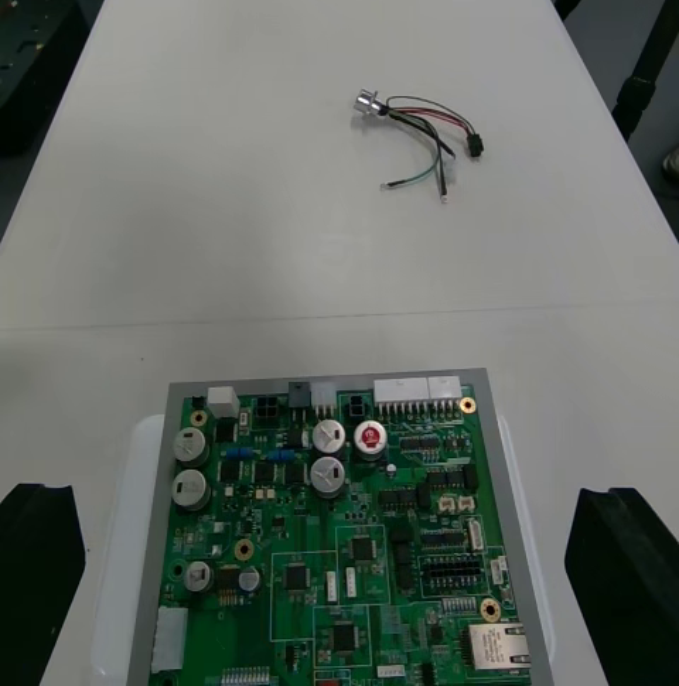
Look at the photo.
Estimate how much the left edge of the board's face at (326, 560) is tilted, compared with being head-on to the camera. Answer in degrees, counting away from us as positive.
3
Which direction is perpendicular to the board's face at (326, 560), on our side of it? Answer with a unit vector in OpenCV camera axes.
(-0.03, -0.42, -0.91)
